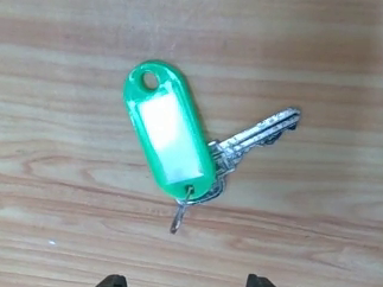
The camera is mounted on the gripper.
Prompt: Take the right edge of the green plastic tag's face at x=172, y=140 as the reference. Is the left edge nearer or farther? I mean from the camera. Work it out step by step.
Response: Normal (right, down, forward): [-0.20, 0.36, -0.91]
Result: farther

